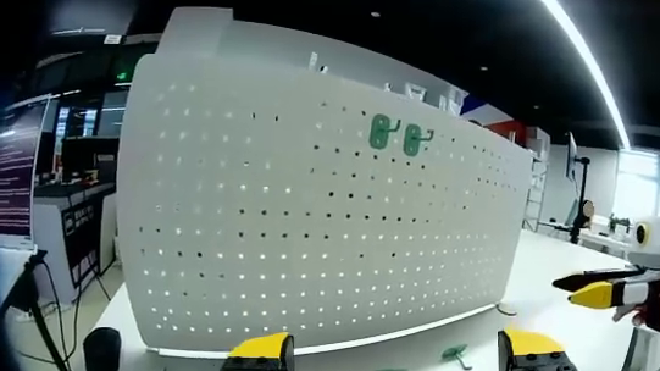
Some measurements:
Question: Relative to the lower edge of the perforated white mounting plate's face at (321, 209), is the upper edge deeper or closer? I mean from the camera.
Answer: Closer.

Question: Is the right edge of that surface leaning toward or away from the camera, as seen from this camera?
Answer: Away.

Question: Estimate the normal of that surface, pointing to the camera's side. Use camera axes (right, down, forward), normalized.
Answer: (0.31, 0.11, -0.95)

